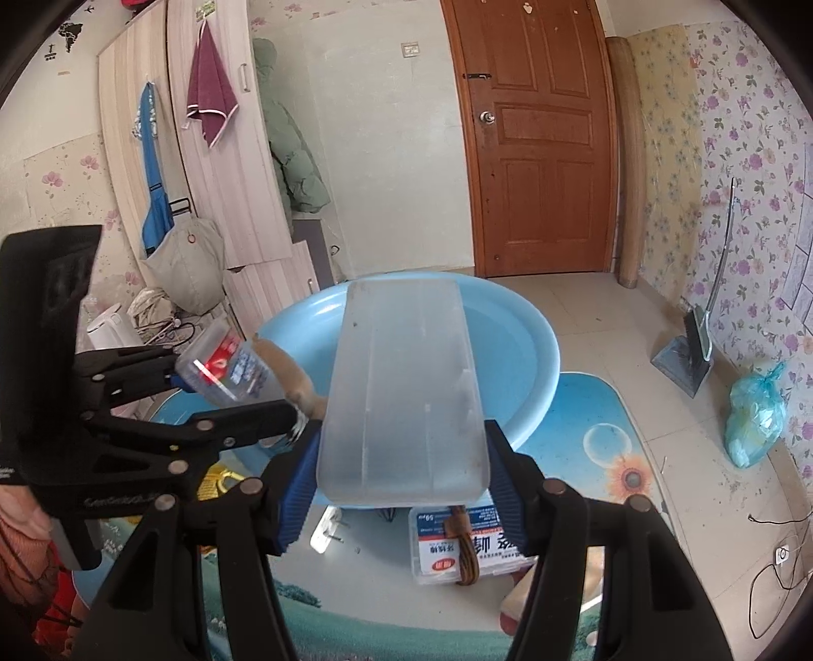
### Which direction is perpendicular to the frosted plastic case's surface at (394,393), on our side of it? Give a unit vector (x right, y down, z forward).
(-0.08, -0.64, -0.77)

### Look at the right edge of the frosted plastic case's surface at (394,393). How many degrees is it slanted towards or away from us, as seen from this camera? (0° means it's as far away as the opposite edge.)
towards by 7 degrees

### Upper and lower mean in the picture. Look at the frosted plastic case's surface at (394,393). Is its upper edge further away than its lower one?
yes

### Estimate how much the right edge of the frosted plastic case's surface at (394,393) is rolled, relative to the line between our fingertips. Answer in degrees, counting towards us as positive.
5

